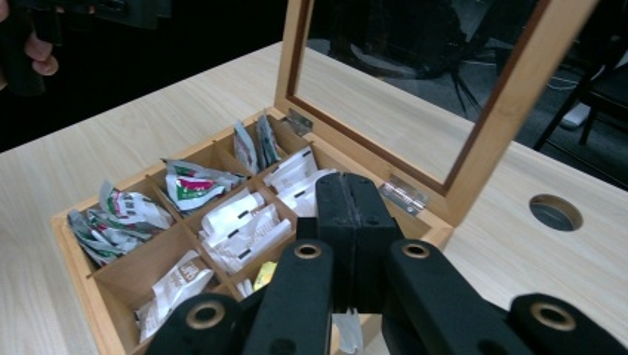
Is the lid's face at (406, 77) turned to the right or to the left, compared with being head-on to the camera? left
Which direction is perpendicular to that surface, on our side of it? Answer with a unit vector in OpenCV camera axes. x=-0.73, y=0.27, z=-0.63
